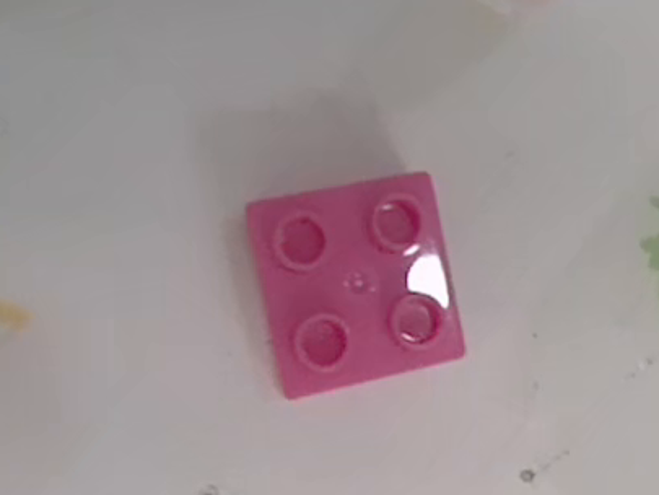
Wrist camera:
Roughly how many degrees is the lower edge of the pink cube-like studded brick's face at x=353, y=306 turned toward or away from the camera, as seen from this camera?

Toward the camera by 2 deg.

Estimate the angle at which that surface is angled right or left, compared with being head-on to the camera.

Right by 4 deg.

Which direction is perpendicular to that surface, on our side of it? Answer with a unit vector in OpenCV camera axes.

[0.05, -0.08, -1.00]

